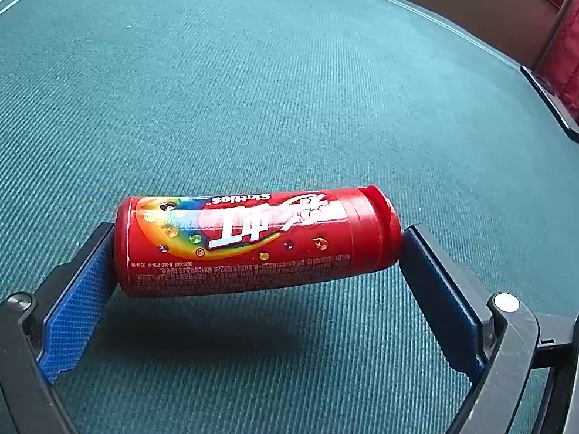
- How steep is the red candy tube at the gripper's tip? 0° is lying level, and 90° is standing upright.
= 9°
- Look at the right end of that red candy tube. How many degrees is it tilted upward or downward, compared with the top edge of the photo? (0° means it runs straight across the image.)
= up by 4°
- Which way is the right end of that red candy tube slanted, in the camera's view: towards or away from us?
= away
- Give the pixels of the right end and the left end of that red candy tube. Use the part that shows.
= (400, 226) and (114, 246)
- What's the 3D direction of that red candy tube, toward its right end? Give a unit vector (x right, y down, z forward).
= [0.96, -0.07, 0.27]
